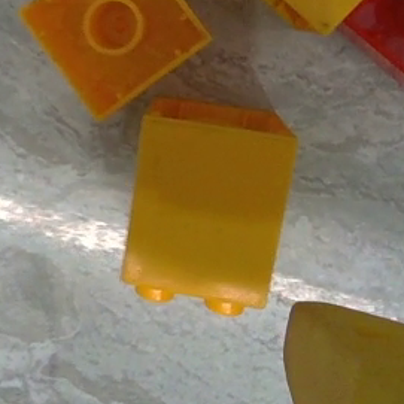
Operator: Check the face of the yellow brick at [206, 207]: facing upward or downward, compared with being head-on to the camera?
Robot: Down.
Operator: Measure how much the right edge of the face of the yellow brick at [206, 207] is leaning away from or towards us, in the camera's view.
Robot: Away by 1°.
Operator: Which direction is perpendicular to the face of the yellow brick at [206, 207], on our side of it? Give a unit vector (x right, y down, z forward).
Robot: x=0.01, y=0.28, z=-0.96
